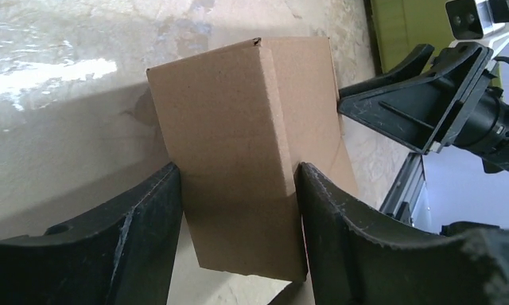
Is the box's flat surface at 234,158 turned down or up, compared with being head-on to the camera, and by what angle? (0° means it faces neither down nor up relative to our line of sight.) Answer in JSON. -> {"direction": "down", "degrees": 22}
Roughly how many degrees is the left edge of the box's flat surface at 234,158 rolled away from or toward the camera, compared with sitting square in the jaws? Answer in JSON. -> {"direction": "away", "degrees": 21}
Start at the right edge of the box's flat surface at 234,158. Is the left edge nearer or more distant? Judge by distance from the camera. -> more distant
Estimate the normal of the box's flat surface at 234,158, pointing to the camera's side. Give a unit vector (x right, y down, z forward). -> [-0.36, 0.32, -0.88]
